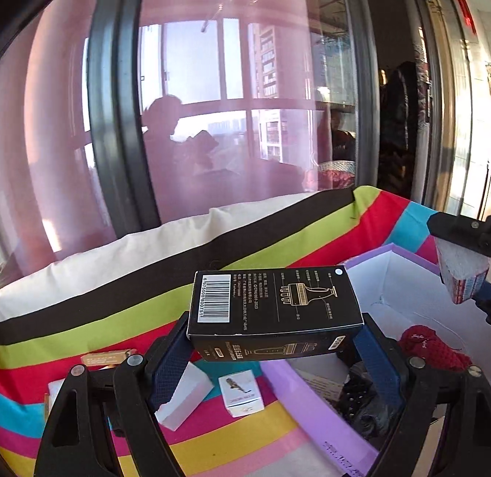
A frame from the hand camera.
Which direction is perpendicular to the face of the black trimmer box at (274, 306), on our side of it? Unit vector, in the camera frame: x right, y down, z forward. x=-0.04, y=-0.71, z=-0.70
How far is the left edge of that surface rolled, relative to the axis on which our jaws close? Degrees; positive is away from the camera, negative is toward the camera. -2
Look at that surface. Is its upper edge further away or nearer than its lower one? further away
